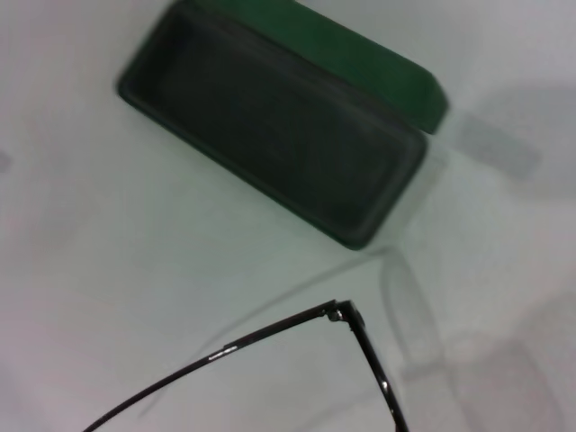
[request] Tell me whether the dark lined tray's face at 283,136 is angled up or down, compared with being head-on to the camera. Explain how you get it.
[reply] Normal (right, down, forward): [-0.24, -0.16, -0.96]
Result: up
